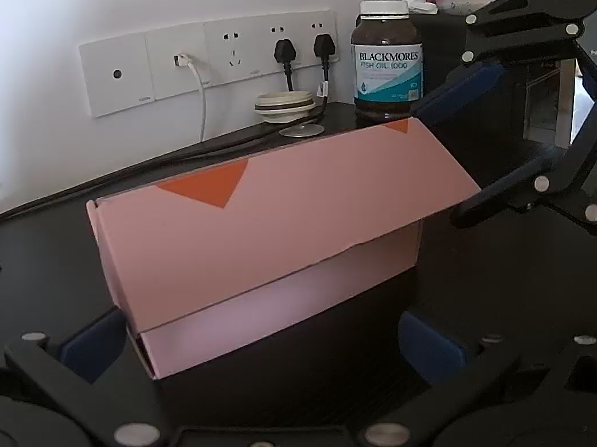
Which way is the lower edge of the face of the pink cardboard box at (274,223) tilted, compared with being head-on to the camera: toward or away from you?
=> toward me
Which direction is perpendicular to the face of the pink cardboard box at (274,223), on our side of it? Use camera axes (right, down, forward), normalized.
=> [0.14, -0.62, -0.77]
